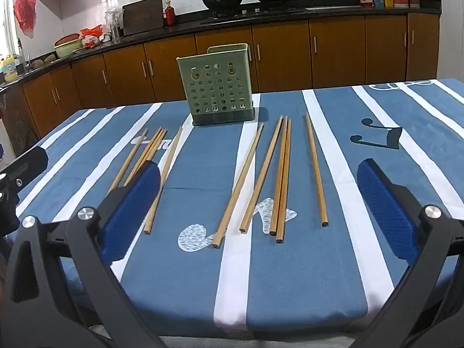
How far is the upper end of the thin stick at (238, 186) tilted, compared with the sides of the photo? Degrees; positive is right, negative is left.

21

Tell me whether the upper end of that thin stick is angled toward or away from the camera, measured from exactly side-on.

away

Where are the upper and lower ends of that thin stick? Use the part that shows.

(262, 123) and (214, 247)

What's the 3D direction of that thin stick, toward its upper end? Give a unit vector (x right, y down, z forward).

(0.28, -0.65, 0.71)

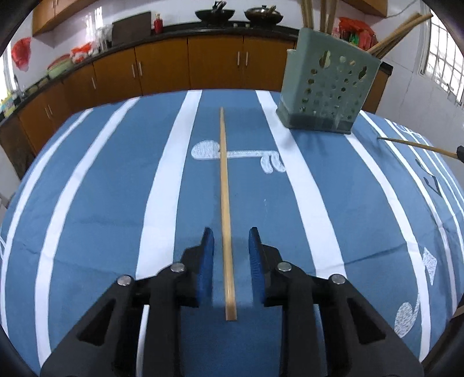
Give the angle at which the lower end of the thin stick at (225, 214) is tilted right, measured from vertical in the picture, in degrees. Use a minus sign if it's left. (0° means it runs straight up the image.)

2

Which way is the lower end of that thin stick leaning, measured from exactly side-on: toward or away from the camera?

toward

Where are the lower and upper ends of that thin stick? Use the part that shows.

(231, 320) and (222, 107)

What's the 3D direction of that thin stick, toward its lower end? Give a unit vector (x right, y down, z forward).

(0.06, 0.77, -0.63)

